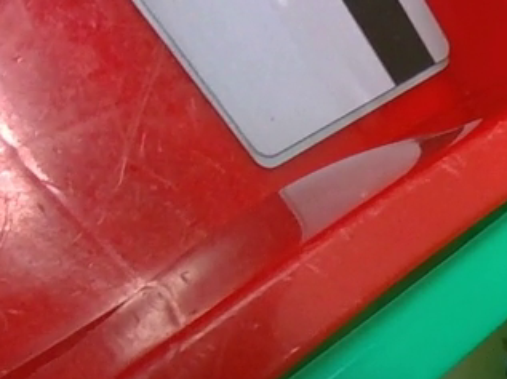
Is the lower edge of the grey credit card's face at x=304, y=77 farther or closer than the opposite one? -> Closer
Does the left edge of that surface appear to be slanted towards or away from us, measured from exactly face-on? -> Towards us
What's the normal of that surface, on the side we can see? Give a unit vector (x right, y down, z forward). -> x=0.22, y=-0.17, z=-0.96
